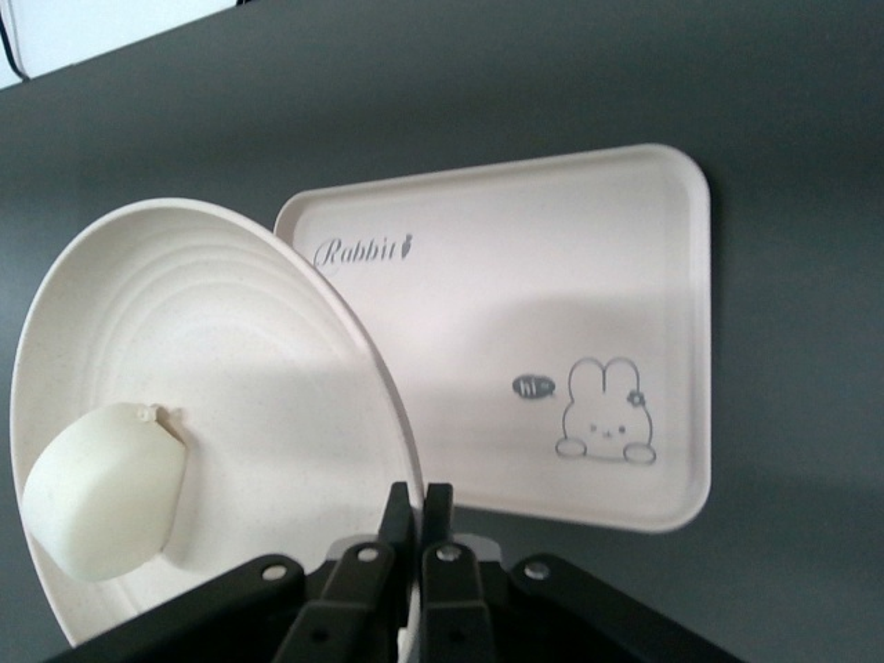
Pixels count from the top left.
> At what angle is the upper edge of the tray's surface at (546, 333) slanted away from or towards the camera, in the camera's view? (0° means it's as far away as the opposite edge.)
2 degrees towards.
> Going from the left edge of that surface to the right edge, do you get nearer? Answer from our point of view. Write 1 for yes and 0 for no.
1
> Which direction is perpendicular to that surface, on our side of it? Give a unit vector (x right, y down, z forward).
(-0.43, 0.03, -0.90)
